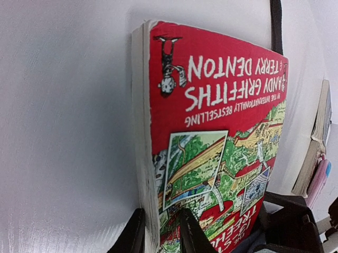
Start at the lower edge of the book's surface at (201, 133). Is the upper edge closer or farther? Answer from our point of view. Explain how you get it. Normal (right, down, forward): x=0.54, y=0.24, z=-0.81
Result: Closer.
